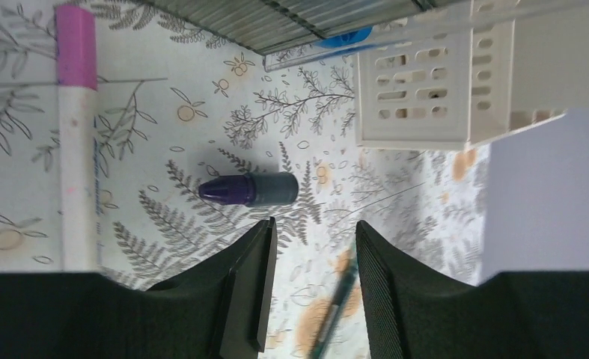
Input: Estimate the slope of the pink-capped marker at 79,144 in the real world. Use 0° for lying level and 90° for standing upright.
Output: 0 degrees.
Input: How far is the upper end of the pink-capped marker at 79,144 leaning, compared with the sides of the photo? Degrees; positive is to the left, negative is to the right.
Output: 2
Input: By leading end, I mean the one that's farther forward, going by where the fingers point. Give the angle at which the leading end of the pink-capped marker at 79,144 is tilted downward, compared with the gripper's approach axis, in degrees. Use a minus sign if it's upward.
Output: -46
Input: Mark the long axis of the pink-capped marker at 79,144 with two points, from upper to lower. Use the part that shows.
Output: 74,6 and 83,272
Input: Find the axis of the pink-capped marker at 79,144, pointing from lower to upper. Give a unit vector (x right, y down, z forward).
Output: (0.04, -0.99, -0.10)
